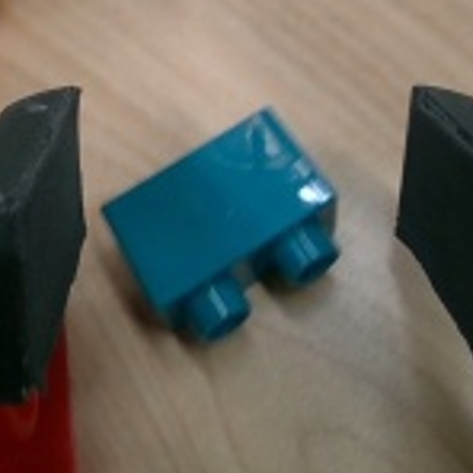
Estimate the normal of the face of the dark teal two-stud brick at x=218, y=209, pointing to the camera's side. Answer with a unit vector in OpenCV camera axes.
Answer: x=-0.14, y=-0.36, z=-0.92
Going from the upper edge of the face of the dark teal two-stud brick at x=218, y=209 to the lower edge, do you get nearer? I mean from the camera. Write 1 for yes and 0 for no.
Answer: 1
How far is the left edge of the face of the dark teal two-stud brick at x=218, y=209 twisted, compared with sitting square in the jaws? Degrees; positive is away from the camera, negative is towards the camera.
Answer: 12
